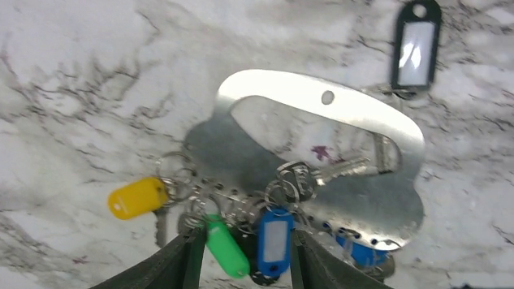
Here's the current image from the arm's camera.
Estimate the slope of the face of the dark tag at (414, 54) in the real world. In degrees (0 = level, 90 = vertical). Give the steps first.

Normal (right, down, forward): x=-0.20, y=0.13, z=-0.97
Up: x=-0.18, y=0.14, z=-0.97
Result: 1 degree

